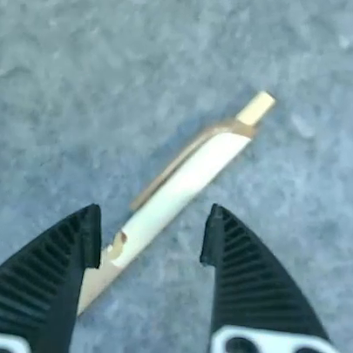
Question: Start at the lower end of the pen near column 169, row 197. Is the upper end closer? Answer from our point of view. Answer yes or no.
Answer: yes

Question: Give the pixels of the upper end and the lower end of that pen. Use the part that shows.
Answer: column 266, row 91 and column 70, row 307

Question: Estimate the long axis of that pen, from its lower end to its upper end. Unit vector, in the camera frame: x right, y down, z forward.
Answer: x=0.63, y=-0.71, z=-0.30

